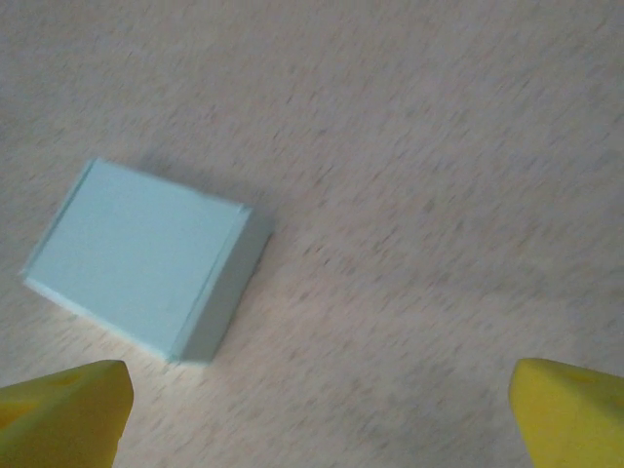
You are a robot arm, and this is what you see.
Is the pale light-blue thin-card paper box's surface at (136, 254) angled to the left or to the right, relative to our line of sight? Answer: left
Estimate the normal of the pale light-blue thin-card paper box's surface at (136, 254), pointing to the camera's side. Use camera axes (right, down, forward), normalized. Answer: x=-0.27, y=-0.34, z=-0.90
